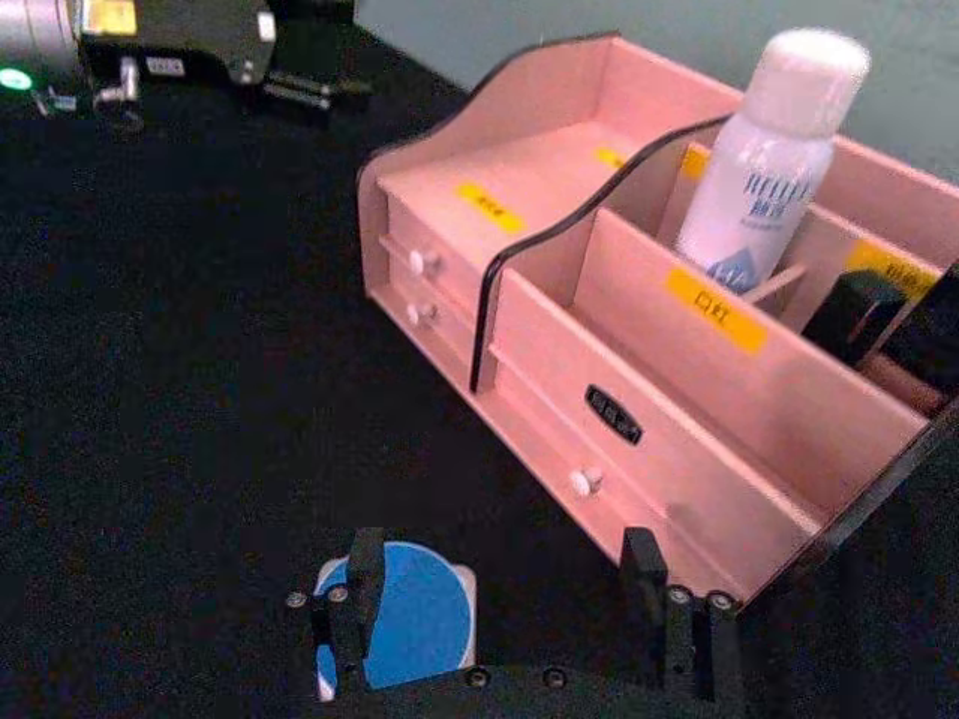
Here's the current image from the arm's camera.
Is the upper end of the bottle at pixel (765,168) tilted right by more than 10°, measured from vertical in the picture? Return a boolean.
True
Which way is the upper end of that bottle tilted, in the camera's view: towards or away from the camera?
Towards.
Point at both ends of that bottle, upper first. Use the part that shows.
(830,31) and (711,283)
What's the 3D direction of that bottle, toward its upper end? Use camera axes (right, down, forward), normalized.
(0.14, -0.75, -0.65)
